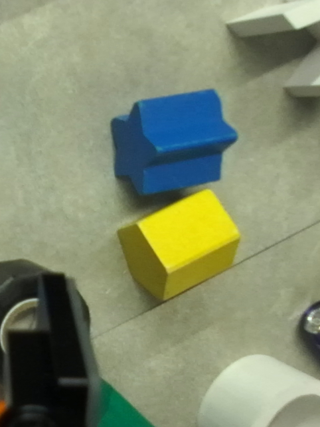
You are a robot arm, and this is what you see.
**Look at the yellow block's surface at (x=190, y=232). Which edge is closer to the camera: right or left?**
Left.

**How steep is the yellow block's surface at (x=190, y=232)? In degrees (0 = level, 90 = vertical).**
33 degrees.

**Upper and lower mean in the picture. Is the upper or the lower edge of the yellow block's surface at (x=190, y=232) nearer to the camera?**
Lower.

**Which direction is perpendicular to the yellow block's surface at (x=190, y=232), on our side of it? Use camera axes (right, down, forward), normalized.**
(0.26, -0.36, -0.89)

